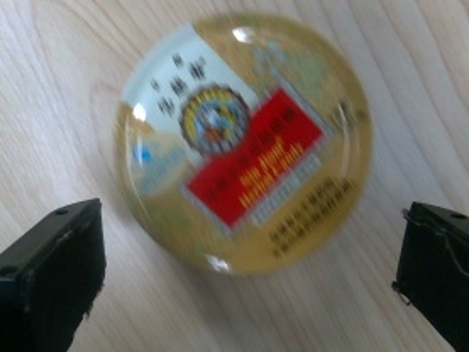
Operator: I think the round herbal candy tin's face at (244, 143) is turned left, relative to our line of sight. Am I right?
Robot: no
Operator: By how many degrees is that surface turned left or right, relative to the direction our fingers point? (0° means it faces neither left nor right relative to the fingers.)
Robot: right by 4°
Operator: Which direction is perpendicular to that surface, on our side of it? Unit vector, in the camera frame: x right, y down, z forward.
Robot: [0.12, 0.17, -0.98]
